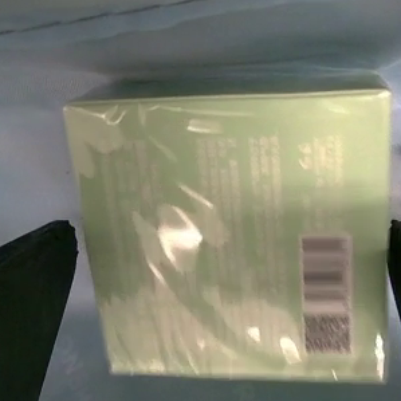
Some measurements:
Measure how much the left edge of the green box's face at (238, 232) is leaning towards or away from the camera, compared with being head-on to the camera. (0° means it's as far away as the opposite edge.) 8° away from the camera
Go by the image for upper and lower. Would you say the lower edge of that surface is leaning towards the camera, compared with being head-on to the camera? no
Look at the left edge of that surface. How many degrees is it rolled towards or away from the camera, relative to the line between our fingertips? 7° away from the camera
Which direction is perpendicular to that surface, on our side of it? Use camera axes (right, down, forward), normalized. (-0.20, 0.29, -0.94)
